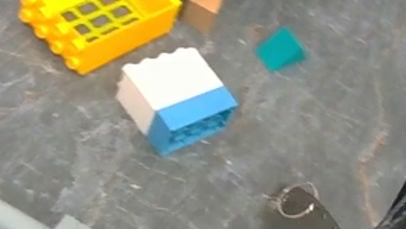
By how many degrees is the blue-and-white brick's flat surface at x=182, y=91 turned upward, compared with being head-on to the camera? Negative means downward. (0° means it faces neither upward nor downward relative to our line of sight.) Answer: 40
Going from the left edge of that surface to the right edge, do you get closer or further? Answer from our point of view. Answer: further
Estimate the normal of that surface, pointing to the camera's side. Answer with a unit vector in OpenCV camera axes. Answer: x=0.31, y=-0.59, z=-0.74
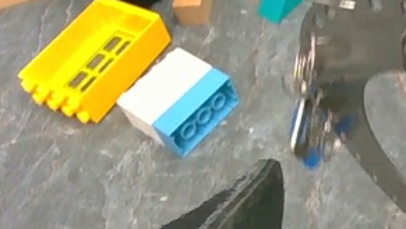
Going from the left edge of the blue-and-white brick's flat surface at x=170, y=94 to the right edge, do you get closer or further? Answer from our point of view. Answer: closer
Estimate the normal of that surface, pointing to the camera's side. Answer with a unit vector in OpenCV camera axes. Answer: x=-0.31, y=-0.56, z=-0.77
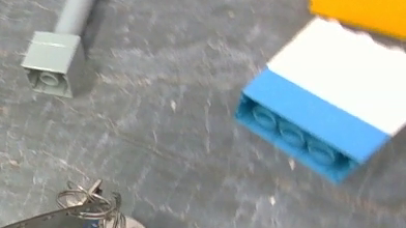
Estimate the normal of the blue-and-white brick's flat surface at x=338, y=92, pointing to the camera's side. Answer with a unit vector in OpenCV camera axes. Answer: x=0.06, y=-0.48, z=-0.87
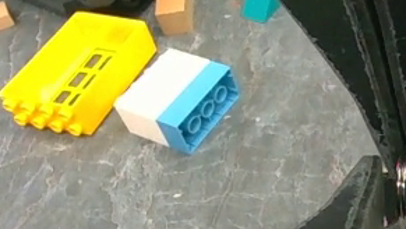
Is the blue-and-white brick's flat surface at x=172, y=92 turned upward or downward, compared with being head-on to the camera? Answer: up
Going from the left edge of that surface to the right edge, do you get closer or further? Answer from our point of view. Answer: closer
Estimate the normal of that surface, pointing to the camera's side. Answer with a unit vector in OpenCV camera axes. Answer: x=-0.29, y=-0.65, z=-0.71
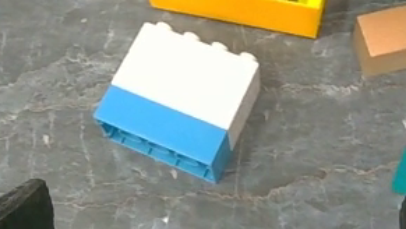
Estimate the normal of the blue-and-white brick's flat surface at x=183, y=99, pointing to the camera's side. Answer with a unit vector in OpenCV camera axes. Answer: x=-0.12, y=-0.38, z=-0.92
